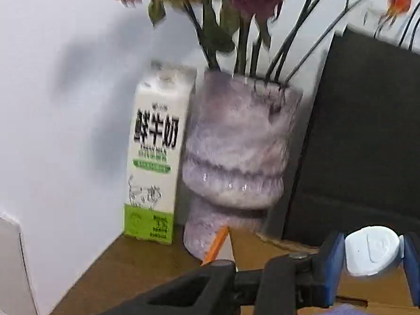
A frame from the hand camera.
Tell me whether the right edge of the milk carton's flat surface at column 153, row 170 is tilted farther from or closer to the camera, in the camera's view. Closer to the camera.
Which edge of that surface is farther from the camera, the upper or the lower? The lower edge.
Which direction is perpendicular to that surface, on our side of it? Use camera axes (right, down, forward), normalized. [-0.08, 0.27, -0.96]
